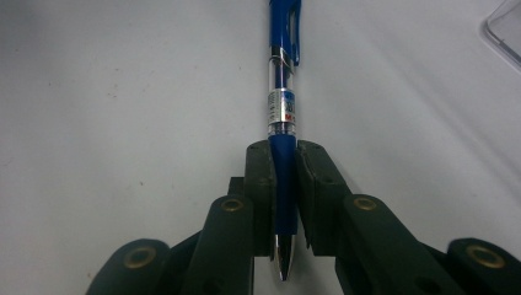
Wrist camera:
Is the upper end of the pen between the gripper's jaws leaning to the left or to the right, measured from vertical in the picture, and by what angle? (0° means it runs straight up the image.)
2 degrees left.
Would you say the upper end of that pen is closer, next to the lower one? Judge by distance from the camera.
No.
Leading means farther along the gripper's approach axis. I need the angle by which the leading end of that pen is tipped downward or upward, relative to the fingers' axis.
58 degrees up.
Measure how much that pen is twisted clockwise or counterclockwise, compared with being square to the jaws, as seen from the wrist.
1 degree CCW.
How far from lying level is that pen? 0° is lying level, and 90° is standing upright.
3 degrees.
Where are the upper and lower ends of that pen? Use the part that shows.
[279, 0] and [287, 280]
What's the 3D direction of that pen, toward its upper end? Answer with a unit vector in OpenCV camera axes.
x=0.00, y=-0.97, z=0.24
